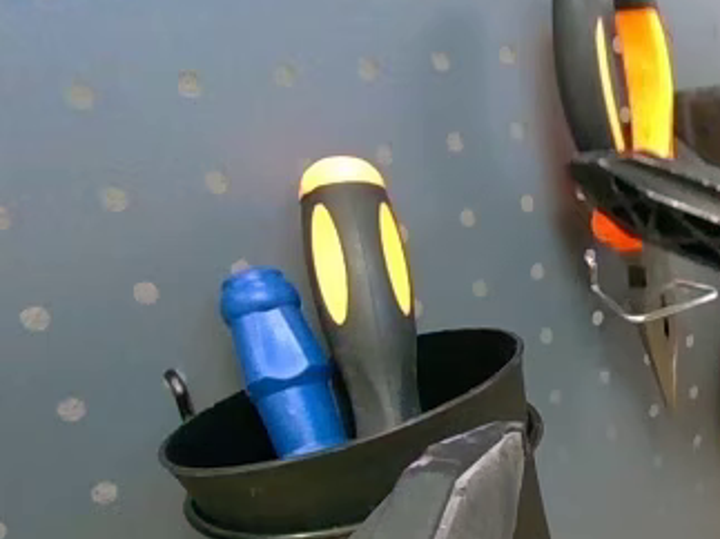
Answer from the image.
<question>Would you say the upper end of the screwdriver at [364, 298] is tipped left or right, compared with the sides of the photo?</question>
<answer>left</answer>
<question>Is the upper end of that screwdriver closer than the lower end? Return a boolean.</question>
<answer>false</answer>
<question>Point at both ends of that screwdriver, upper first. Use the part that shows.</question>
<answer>[335, 156] and [392, 432]</answer>
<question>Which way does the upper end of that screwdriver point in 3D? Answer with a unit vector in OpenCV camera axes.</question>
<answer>[-0.16, -0.96, 0.25]</answer>
